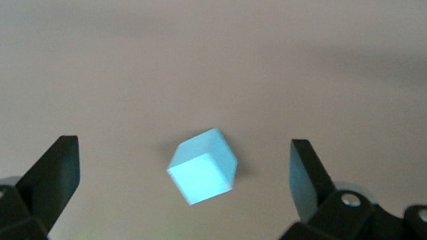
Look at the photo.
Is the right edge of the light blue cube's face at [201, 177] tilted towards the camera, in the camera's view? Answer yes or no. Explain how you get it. Normal (right, down, forward): x=-0.18, y=0.48, z=-0.86
Result: yes
